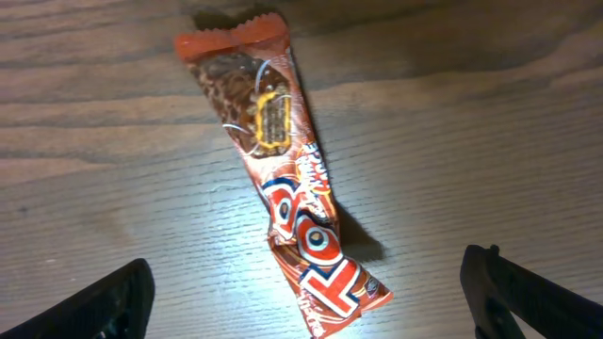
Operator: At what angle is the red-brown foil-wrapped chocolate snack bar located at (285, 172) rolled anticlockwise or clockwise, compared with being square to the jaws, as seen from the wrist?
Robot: anticlockwise by 19°
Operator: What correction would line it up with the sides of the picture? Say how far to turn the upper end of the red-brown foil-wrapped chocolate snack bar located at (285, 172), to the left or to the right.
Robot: turn it right by 20°
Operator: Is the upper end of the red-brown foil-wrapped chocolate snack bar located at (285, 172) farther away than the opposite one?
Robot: no
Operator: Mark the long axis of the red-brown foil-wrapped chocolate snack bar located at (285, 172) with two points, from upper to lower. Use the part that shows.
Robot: (229, 16) and (341, 329)
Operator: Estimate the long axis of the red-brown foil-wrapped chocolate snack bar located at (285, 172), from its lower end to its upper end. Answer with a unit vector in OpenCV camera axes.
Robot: (-0.32, -0.92, -0.22)
